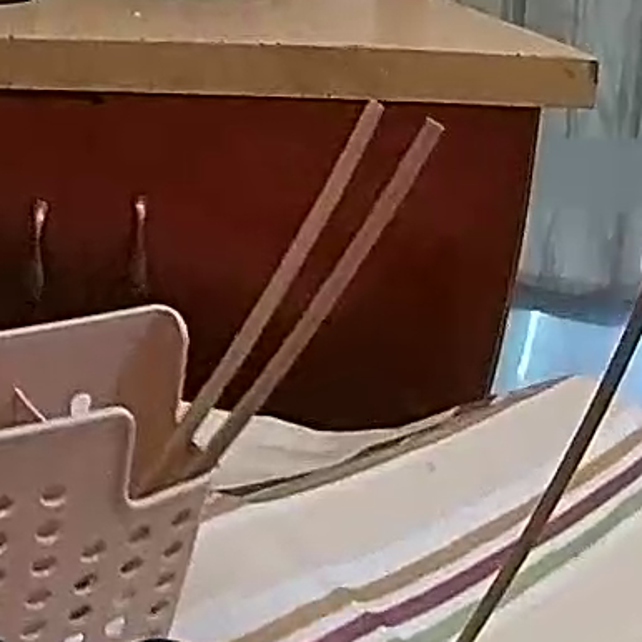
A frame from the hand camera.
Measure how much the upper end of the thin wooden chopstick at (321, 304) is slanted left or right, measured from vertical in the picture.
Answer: right by 34 degrees
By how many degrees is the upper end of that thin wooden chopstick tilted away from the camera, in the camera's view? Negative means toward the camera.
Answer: -1
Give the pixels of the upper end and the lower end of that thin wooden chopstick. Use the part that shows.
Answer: (436, 120) and (191, 478)
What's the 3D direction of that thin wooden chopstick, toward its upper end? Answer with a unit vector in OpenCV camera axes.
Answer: x=0.59, y=-0.80, z=-0.02
